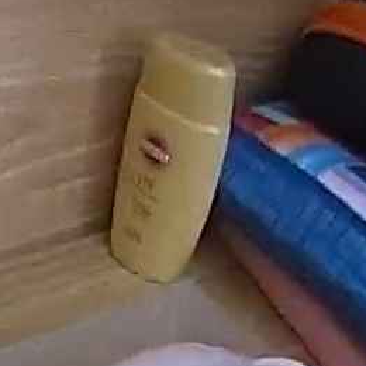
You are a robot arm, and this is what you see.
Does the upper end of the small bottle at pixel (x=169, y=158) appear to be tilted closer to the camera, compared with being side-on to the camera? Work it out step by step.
Ends: upper (x=193, y=40); lower (x=141, y=276)
Axis, lower to upper (right, down, forward): (0.22, -0.87, -0.44)
Result: Yes.
